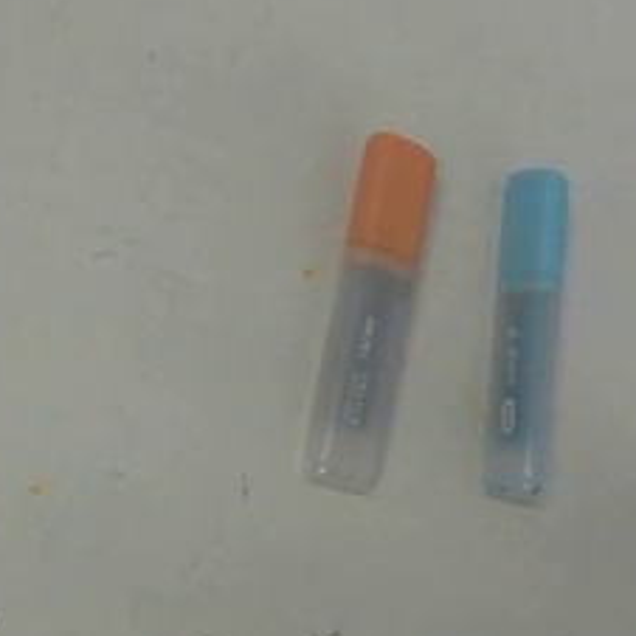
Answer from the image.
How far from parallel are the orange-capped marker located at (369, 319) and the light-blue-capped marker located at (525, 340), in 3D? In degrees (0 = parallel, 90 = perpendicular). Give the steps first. Ends: upper (403, 137); lower (337, 491)
Axis, lower to upper (right, down, forward): (0.21, -0.96, 0.20)
Other ends: upper (537, 167); lower (514, 502)
Other axis, lower to upper: (0.11, -0.97, 0.24)
Result: 6 degrees
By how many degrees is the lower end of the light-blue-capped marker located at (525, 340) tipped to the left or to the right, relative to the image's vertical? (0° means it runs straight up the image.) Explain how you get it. Ends: lower (514, 502); upper (537, 167)
Result: 4 degrees left
